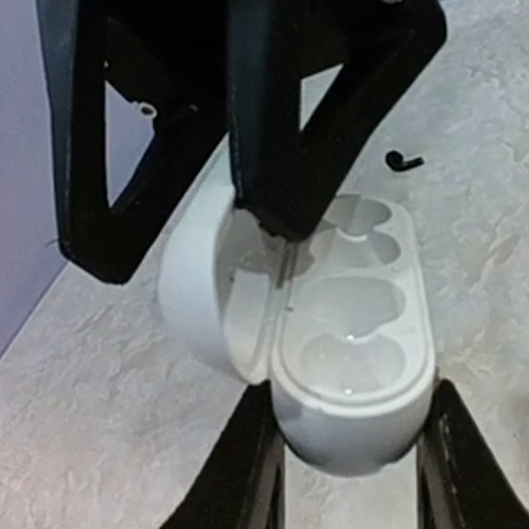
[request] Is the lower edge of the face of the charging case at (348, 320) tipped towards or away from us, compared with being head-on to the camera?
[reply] towards
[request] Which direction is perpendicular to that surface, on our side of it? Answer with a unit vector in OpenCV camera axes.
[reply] [-0.08, -0.72, -0.69]
